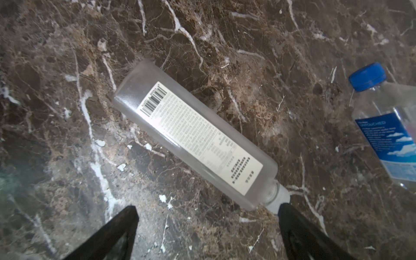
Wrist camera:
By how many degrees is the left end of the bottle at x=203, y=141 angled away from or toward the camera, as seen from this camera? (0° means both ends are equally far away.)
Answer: Toward by 5°
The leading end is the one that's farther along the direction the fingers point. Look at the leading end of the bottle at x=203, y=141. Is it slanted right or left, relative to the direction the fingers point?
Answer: Left
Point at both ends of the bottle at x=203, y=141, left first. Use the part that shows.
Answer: x=126, y=76 and x=284, y=208
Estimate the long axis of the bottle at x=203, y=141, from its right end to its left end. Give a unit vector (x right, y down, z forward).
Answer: x=-0.78, y=-0.62, z=-0.03
